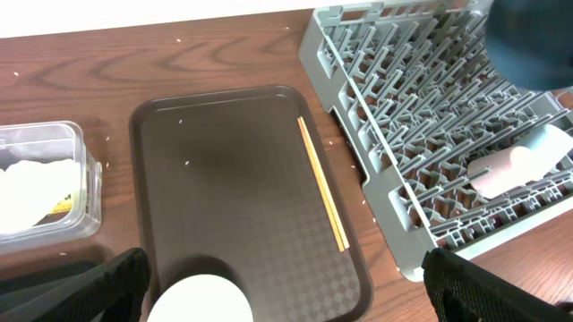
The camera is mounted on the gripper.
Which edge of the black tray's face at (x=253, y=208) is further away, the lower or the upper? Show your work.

Normal (right, down, forward): x=0.19, y=-0.41, z=-0.89
Result: upper

